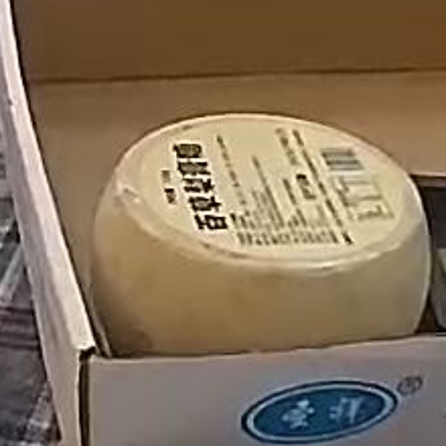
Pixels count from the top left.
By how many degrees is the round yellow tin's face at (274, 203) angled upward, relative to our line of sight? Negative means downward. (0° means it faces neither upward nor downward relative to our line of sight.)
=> 58
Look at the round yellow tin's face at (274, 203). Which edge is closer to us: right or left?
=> left
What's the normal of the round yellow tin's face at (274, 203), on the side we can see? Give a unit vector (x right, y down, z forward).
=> x=0.09, y=-0.84, z=-0.54
